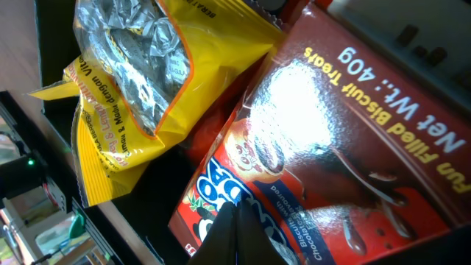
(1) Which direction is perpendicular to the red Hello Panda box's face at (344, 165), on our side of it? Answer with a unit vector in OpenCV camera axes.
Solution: (-0.63, 0.29, -0.72)
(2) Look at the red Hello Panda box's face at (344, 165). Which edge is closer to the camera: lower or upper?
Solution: The upper edge
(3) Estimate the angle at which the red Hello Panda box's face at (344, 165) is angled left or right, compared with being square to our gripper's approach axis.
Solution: Left by 39°
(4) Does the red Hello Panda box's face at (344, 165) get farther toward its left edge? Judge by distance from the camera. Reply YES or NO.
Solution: YES
